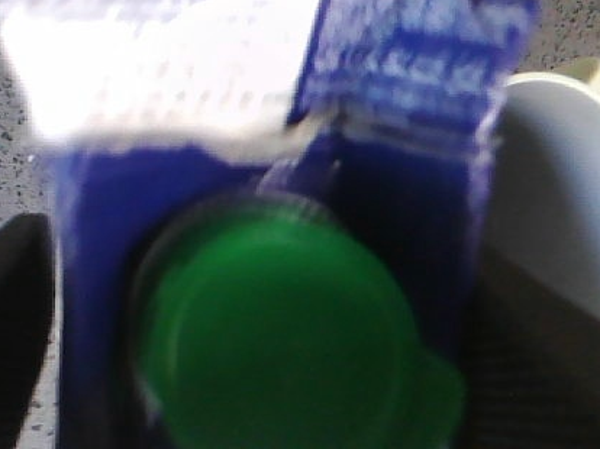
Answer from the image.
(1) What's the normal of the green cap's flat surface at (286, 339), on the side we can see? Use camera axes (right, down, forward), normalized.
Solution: (0.22, 0.12, -0.97)
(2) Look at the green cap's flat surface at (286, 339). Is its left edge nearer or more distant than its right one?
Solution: Nearer.
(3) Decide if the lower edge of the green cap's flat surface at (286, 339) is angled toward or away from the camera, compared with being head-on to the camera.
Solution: Away from the camera.
